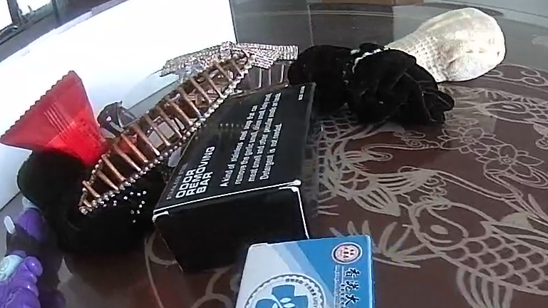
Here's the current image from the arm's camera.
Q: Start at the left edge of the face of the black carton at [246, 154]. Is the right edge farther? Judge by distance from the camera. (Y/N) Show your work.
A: Normal (right, down, forward): (-0.24, -0.85, -0.48)
Result: N
